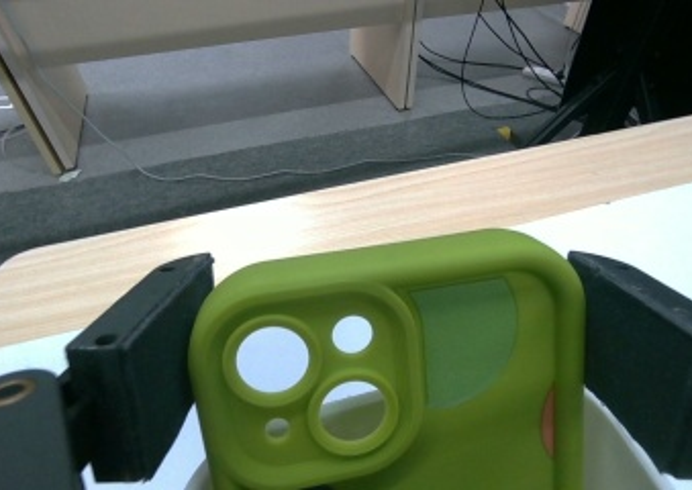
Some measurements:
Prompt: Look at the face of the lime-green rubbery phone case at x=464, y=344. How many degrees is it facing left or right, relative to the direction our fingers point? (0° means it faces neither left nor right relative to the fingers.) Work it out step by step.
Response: Normal (right, down, forward): [0.09, 0.18, -0.98]
Fingers: [0.01, -0.30, 0.95]
Result: 6° right

